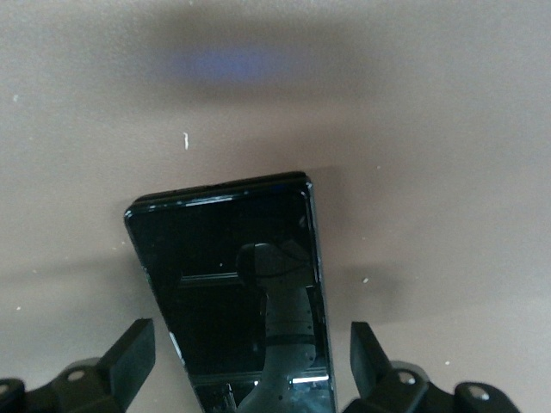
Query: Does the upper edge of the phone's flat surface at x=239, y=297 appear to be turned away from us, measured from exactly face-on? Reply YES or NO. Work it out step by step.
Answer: Normal (right, down, forward): (0.01, 0.42, -0.91)
Result: NO
